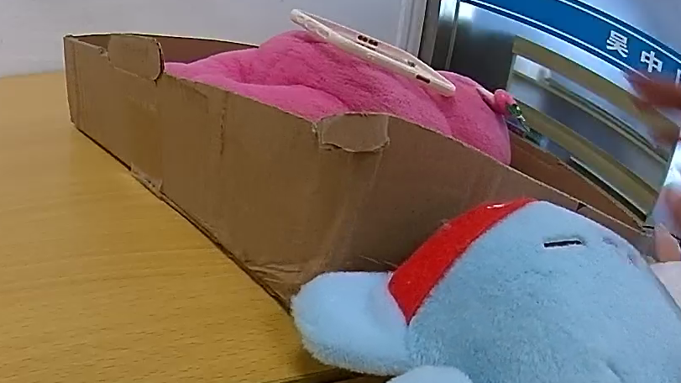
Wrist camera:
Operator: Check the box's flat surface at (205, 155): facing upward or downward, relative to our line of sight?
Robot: Downward
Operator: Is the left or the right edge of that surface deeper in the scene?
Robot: The left edge
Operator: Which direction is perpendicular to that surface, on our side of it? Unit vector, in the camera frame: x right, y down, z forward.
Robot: x=-0.77, y=0.07, z=-0.64
